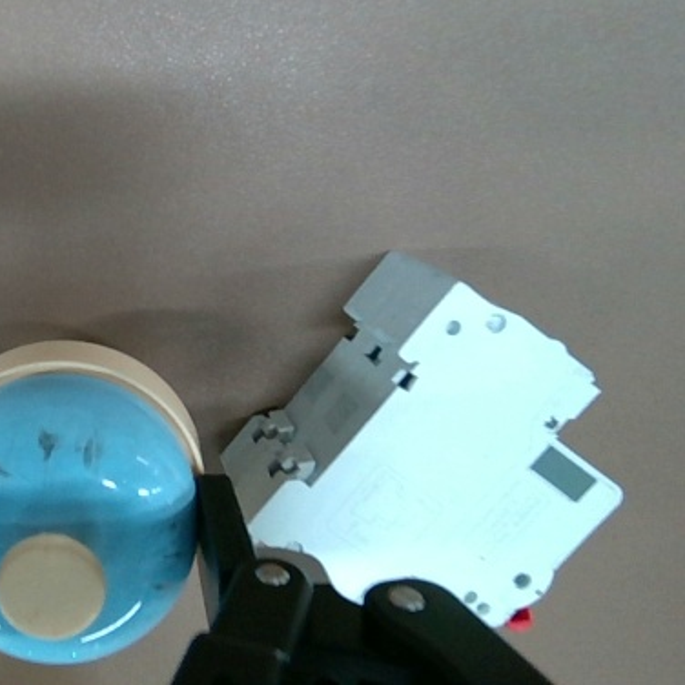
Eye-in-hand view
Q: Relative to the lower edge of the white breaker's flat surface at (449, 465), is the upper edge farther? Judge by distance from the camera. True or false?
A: false
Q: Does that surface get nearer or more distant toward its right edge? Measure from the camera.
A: more distant
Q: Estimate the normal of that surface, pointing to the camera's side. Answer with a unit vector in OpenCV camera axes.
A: (0.32, 0.32, -0.89)
